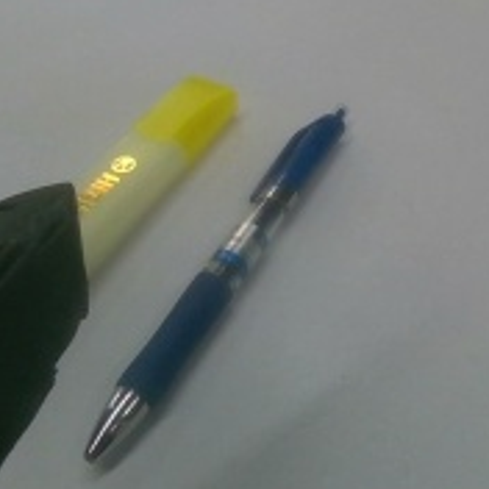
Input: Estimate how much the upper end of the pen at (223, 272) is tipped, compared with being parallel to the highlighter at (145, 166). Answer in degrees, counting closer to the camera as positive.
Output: -1
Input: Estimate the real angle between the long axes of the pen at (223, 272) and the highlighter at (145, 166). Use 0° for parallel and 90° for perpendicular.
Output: 3 degrees.
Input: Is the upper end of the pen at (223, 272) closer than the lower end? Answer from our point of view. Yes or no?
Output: No.
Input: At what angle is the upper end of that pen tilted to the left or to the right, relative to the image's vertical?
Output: 34 degrees to the right.
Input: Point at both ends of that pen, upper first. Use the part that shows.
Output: (336, 105) and (93, 463)
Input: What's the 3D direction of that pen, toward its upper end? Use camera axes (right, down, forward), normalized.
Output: x=0.46, y=-0.68, z=0.57
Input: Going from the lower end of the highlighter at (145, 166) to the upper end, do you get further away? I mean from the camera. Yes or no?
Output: Yes.
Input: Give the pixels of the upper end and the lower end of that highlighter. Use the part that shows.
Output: (220, 79) and (67, 259)
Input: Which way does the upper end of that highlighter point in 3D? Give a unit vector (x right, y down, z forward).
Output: x=0.42, y=-0.71, z=0.56
